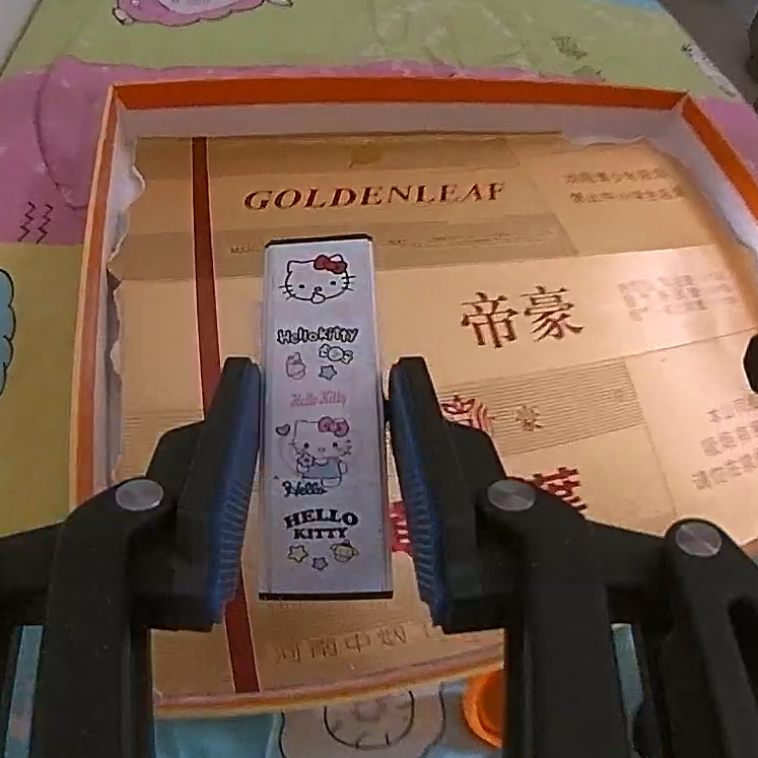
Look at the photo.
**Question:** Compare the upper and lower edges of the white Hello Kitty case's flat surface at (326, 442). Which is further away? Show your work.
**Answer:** Normal (right, down, forward): (0.02, -0.33, -0.94)
Result: Upper.

